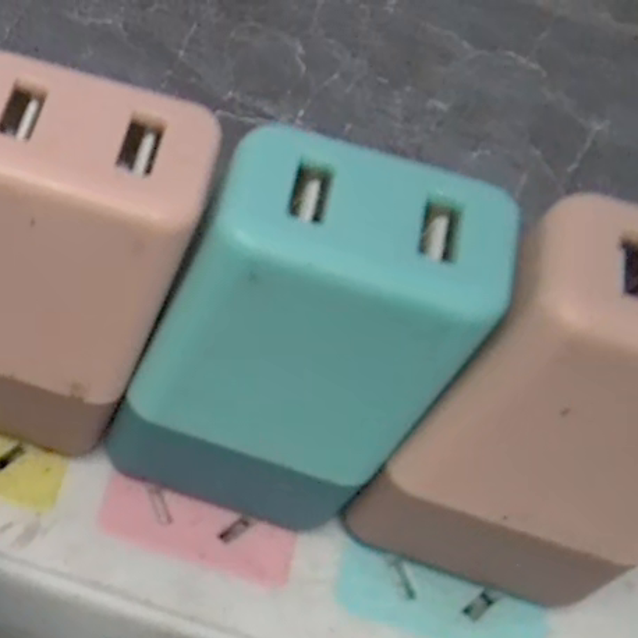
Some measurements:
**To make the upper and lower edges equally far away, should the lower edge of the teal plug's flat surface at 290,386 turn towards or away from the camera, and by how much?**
turn it 39 degrees towards the camera

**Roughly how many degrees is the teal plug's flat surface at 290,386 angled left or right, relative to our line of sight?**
5 degrees left

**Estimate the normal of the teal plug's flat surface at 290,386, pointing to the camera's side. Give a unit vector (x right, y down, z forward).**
x=-0.05, y=0.60, z=-0.80

